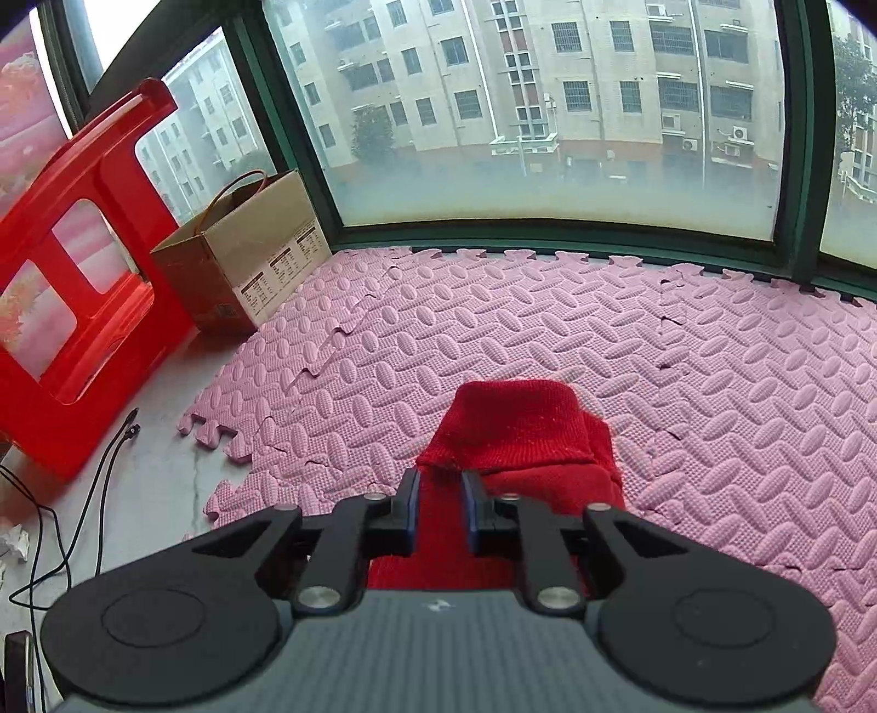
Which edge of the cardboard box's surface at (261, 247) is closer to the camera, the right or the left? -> the left edge
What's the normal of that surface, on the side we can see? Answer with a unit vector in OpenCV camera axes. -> (0.87, 0.09, -0.48)
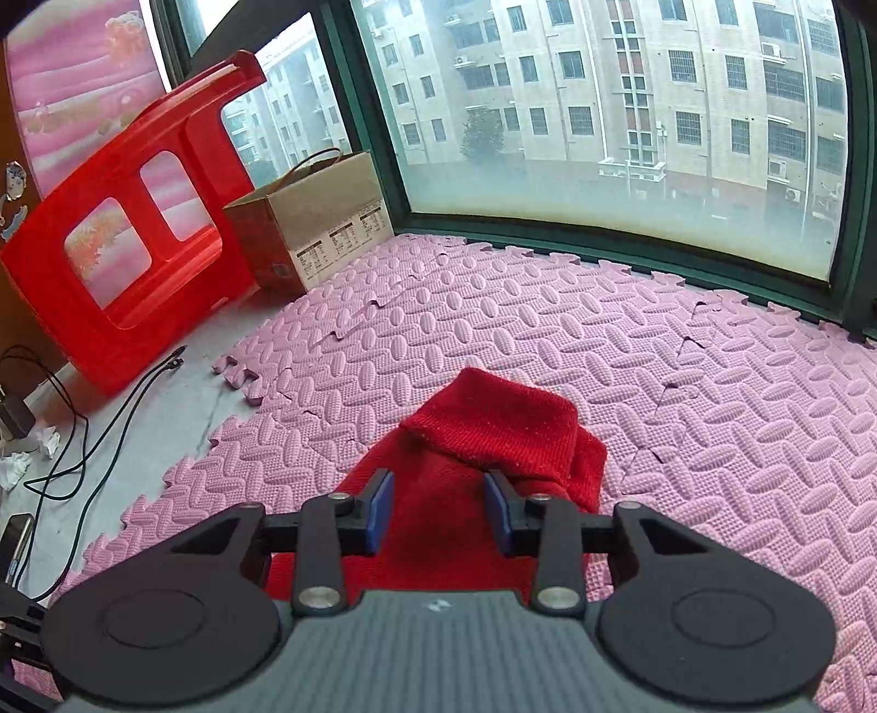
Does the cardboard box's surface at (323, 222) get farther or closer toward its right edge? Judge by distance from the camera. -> farther
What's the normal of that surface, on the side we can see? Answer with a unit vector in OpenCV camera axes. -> (0.75, 0.20, -0.63)
